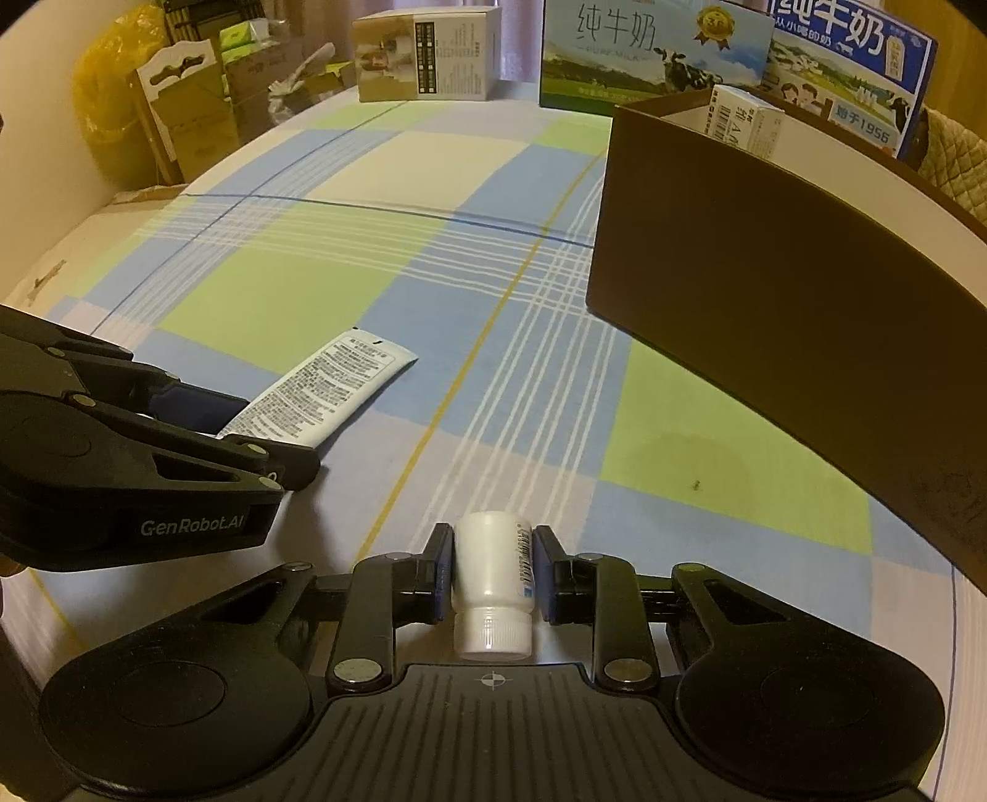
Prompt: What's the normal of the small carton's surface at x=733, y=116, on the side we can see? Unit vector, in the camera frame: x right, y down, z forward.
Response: (-0.94, 0.24, -0.25)

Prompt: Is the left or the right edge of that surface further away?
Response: left

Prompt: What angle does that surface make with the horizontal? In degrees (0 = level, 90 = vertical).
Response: 87 degrees

